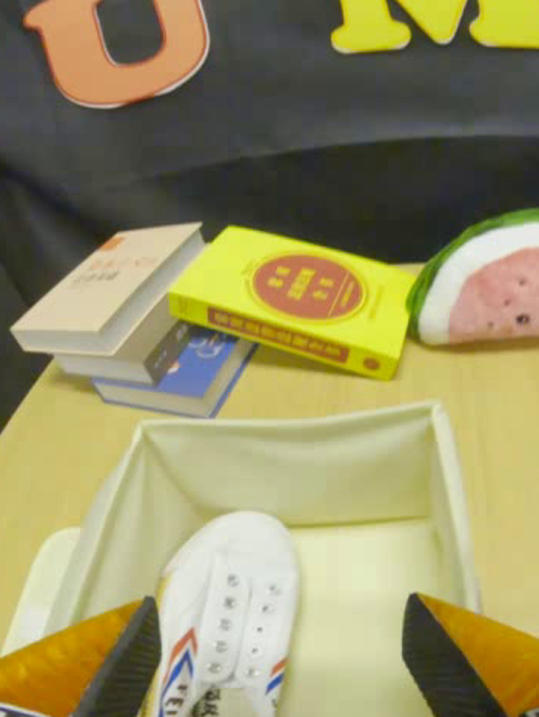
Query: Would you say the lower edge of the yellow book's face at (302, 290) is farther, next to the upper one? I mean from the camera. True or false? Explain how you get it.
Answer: Normal (right, down, forward): (0.05, -0.64, -0.76)
Result: False.
